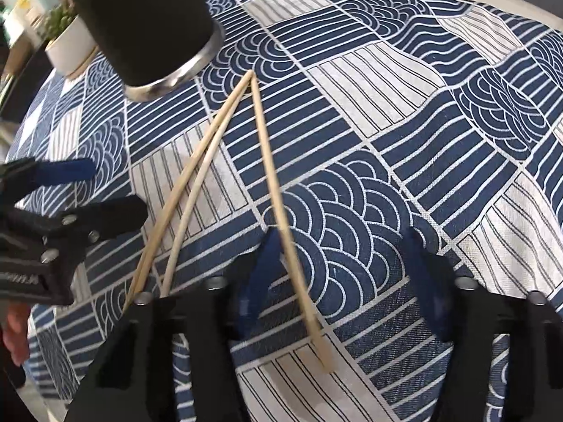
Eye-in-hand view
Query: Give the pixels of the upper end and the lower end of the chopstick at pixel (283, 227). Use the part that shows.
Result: (253, 75) and (329, 372)
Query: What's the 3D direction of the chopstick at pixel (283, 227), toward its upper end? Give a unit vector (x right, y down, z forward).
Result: [-0.22, -0.92, 0.32]
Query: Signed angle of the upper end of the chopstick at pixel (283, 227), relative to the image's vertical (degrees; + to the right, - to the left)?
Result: -14
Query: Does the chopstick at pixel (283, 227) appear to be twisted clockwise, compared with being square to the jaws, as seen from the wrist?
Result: No
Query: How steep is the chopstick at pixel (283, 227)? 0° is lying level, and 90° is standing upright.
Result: 0 degrees
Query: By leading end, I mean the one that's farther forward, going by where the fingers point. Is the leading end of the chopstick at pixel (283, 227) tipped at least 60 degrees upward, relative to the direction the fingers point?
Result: No
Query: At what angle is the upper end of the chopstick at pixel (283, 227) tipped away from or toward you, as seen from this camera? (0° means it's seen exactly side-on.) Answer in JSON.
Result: {"direction": "away", "degrees": 22}
